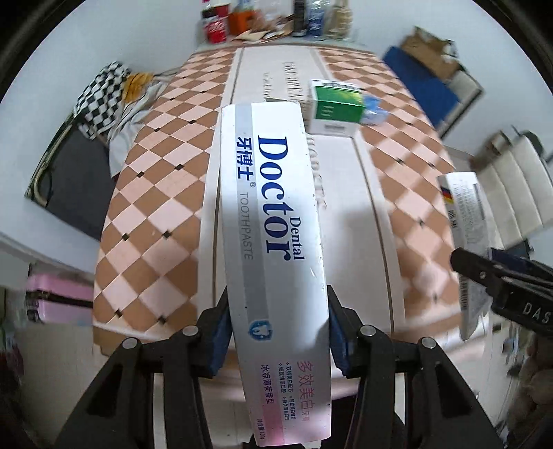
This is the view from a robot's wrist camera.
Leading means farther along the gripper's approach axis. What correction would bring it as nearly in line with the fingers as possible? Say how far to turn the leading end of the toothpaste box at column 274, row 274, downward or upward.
Turn it down by 69 degrees.
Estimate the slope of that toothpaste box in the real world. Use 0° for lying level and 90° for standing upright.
11 degrees.
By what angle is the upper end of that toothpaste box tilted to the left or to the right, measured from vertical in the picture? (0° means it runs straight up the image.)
Left by 6 degrees.
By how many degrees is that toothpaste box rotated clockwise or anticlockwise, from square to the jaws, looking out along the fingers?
Anticlockwise by 7 degrees.
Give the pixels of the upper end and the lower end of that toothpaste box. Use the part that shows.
column 258, row 101 and column 293, row 443
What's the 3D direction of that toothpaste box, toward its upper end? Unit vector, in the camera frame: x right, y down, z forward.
(-0.10, -0.98, 0.15)
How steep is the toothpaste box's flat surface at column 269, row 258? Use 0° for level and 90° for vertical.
11 degrees.
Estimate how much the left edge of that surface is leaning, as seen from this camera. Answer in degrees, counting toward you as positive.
3
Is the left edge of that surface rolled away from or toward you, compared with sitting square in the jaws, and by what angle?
Toward by 4 degrees.
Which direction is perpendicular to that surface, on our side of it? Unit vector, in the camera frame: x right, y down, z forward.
(0.09, -0.16, -0.98)
